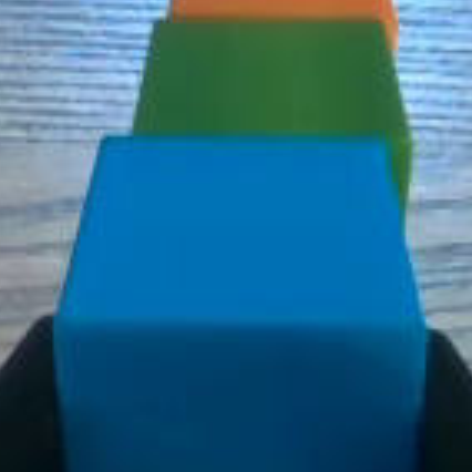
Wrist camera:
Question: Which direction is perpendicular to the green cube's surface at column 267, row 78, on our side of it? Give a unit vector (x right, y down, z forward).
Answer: x=-0.01, y=-0.70, z=-0.72

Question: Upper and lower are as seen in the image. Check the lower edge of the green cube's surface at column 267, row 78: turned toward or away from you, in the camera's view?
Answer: Toward.

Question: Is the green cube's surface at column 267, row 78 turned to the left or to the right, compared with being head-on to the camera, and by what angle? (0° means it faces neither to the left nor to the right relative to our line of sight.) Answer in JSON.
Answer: {"direction": "right", "degrees": 1}

